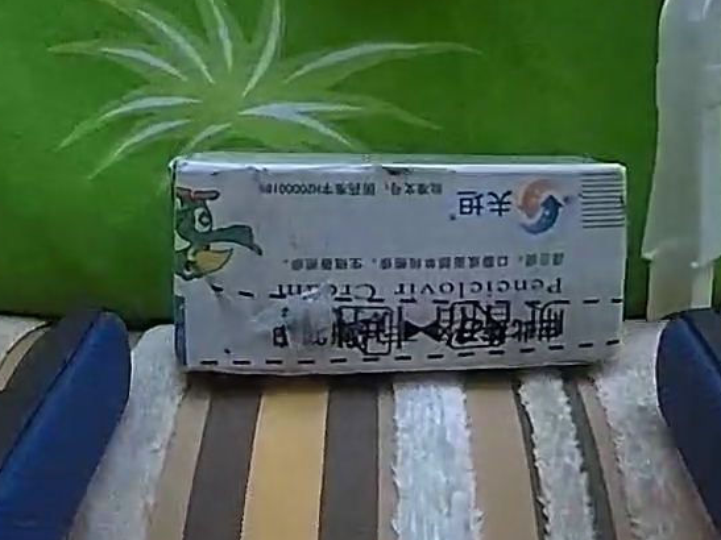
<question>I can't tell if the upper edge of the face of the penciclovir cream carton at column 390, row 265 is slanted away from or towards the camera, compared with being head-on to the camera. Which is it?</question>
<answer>Towards the camera</answer>
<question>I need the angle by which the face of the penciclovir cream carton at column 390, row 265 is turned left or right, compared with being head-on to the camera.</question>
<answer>6 degrees right</answer>
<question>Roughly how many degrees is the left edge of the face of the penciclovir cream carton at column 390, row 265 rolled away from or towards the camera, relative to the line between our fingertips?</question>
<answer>5 degrees towards the camera</answer>
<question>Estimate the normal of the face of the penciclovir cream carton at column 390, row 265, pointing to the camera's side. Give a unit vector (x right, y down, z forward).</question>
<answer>x=0.07, y=0.16, z=-0.98</answer>
